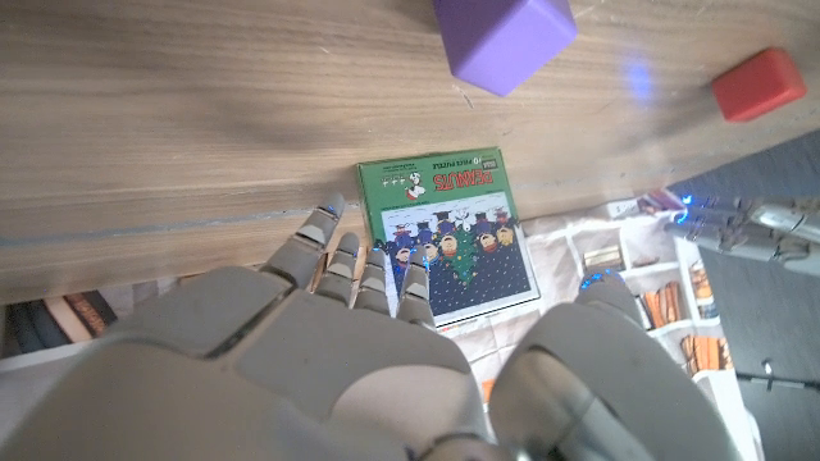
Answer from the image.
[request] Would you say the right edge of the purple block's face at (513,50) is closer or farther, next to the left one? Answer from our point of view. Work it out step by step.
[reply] Normal (right, down, forward): (0.16, 0.95, -0.26)
Result: Farther
